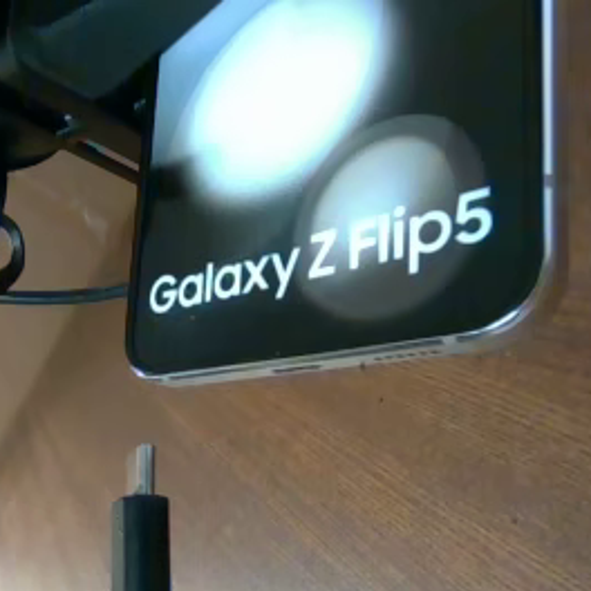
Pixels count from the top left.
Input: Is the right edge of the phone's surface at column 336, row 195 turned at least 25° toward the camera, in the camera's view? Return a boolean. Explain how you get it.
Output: Normal (right, down, forward): x=-0.59, y=-0.26, z=-0.76
Result: true
